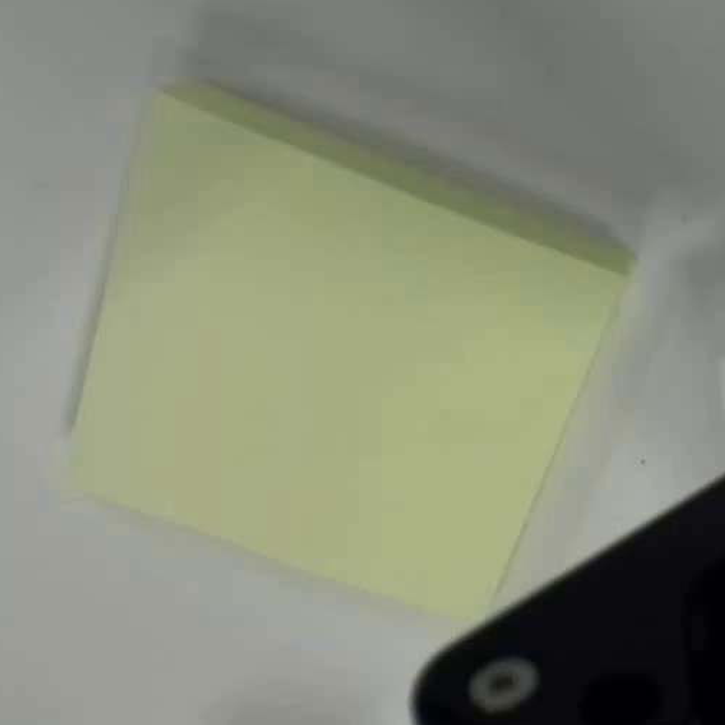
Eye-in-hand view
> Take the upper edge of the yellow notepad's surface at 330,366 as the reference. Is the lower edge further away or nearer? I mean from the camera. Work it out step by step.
Normal (right, down, forward): (-0.36, 0.45, -0.82)
Result: further away
